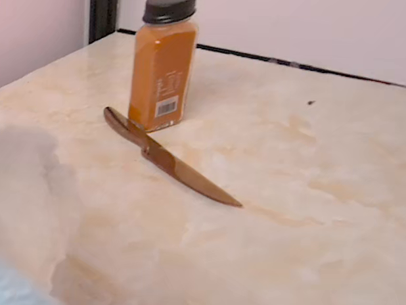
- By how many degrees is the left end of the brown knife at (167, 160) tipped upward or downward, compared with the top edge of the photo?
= 37 degrees up
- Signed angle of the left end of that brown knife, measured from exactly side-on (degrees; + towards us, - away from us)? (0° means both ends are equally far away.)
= -44
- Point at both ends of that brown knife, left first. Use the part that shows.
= (102, 112) and (236, 211)
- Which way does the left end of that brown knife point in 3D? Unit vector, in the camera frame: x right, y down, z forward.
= [-0.61, -0.45, 0.66]
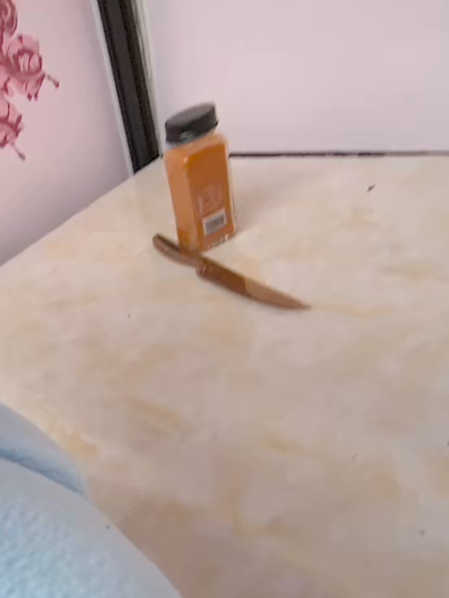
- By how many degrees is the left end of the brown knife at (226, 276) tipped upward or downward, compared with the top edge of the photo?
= 25 degrees up
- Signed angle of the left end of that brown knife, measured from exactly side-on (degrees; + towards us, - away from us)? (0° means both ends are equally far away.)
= -49
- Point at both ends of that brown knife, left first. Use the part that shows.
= (151, 241) and (305, 314)
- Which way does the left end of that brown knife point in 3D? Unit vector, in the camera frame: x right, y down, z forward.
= [-0.60, -0.33, 0.73]
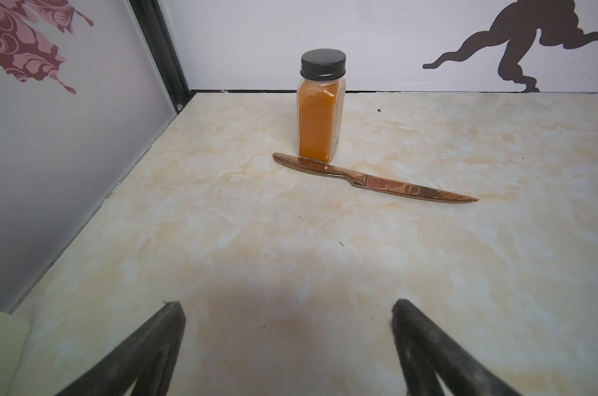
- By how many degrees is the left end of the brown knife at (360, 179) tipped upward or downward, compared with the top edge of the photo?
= 14 degrees up
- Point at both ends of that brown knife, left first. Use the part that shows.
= (272, 157) and (476, 207)
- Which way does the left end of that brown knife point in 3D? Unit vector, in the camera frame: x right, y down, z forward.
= [-0.95, -0.25, 0.20]
